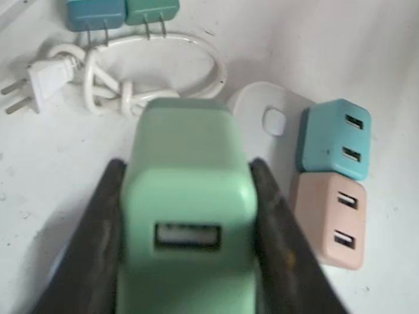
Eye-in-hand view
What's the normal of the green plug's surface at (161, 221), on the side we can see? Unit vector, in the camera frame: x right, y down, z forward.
(0.05, 0.42, -0.91)
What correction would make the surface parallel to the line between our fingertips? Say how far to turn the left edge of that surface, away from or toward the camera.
Turn it 1° toward the camera
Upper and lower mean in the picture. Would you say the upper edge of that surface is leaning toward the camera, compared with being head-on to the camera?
Yes
